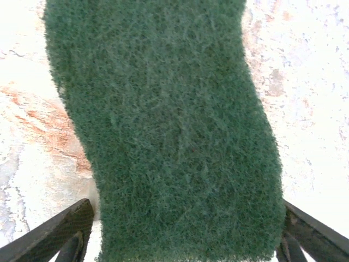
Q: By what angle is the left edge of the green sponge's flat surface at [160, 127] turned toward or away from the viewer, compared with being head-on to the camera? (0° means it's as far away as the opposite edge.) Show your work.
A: Normal (right, down, forward): [0.00, 0.09, -1.00]
Result: away from the viewer by 3 deg
